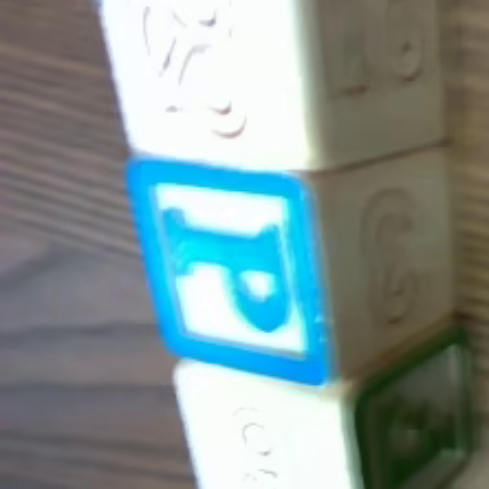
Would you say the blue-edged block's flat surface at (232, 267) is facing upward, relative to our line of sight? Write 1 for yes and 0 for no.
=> 0
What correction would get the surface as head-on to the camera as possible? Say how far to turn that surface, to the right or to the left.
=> Turn it 49° to the right.
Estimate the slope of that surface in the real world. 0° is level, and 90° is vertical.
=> 2°.
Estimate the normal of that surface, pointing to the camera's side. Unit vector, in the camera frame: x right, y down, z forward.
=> (-0.71, 0.30, -0.64)
